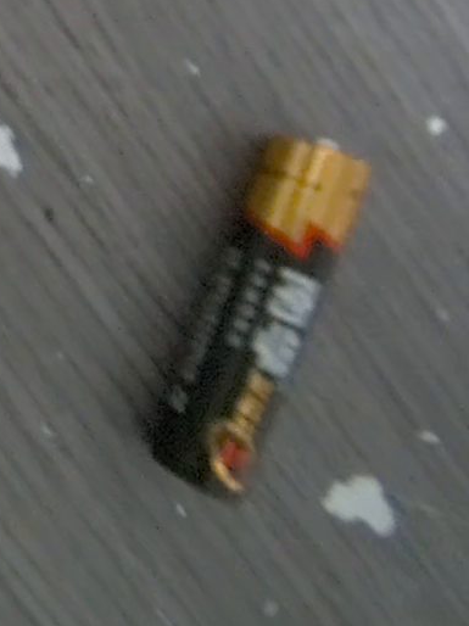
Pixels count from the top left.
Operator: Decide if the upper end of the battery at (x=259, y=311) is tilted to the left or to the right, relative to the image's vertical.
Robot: Right.
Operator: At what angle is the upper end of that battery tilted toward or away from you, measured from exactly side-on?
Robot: Toward by 2 degrees.
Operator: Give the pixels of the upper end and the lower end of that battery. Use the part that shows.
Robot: (x=326, y=140) and (x=191, y=483)
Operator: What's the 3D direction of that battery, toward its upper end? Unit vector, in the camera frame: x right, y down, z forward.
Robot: x=0.40, y=-0.92, z=-0.04
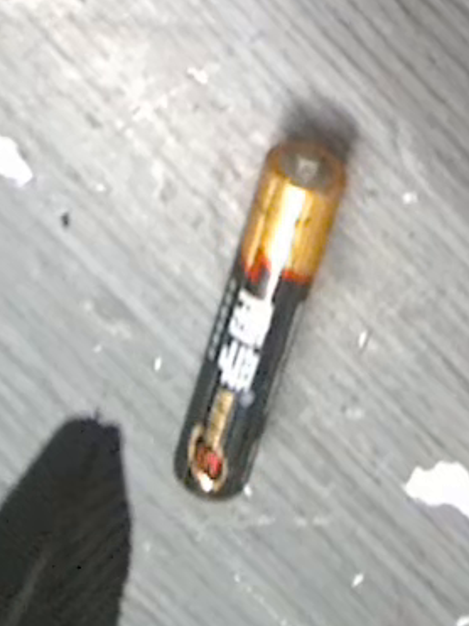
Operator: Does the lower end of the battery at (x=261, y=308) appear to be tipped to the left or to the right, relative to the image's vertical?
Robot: Left.
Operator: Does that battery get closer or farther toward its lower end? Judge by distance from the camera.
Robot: Farther.
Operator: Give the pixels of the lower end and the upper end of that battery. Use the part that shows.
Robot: (x=202, y=495) and (x=313, y=140)
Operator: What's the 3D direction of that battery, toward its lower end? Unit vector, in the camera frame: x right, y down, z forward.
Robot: x=-0.25, y=0.79, z=0.56
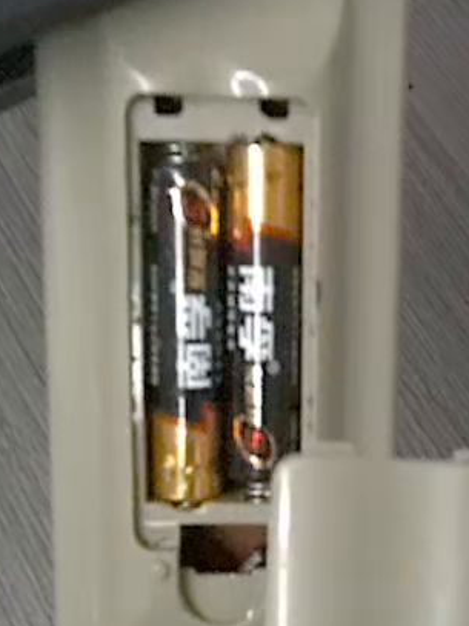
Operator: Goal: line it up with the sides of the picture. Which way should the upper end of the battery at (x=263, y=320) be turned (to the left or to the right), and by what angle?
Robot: 0 degrees.
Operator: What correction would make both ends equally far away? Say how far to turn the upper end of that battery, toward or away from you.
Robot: Turn it away from me by 11 degrees.
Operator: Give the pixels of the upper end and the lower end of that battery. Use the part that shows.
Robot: (x=262, y=138) and (x=264, y=497)
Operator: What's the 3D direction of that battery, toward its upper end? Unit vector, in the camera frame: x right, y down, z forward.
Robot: x=-0.01, y=-0.98, z=-0.17
